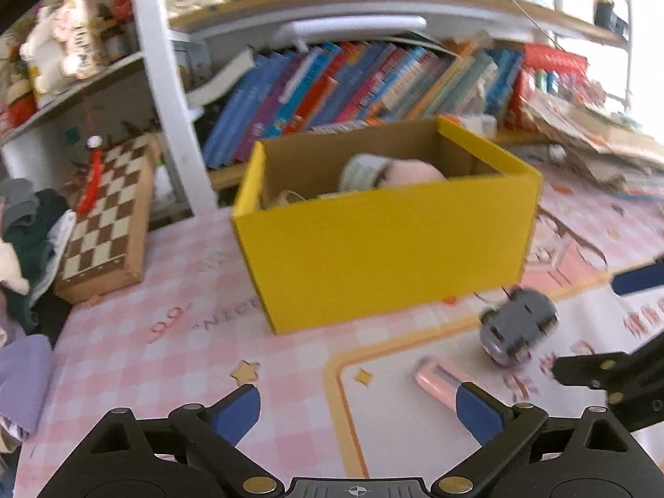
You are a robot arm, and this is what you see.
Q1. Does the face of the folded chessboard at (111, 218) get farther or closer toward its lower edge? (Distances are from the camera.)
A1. Closer

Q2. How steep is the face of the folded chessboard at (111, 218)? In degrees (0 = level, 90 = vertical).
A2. 25 degrees

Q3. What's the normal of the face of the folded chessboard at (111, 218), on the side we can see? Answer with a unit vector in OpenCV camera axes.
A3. [-0.05, -0.51, -0.86]

